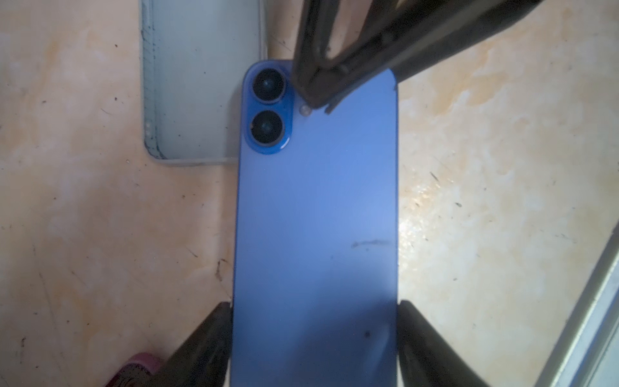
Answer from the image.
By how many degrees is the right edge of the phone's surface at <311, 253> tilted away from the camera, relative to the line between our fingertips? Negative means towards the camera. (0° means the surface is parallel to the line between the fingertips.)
0
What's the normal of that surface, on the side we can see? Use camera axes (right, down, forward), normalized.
[-0.01, -0.05, -1.00]
